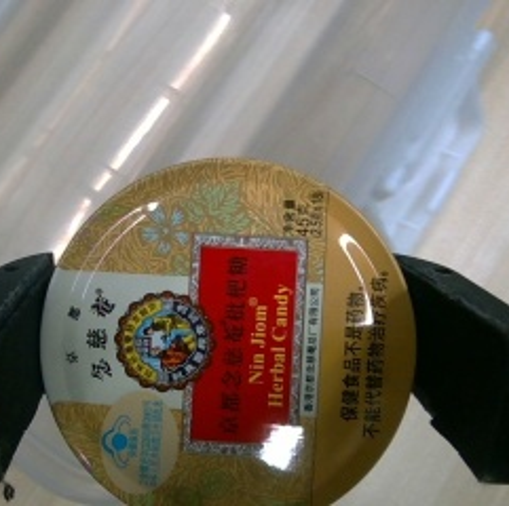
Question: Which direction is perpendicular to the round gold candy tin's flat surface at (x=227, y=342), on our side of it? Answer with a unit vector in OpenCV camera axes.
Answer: [0.12, -0.01, -0.99]

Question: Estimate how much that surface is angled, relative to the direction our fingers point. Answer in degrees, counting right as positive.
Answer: -2

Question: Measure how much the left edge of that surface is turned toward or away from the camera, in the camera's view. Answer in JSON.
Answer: {"direction": "toward", "degrees": 3}

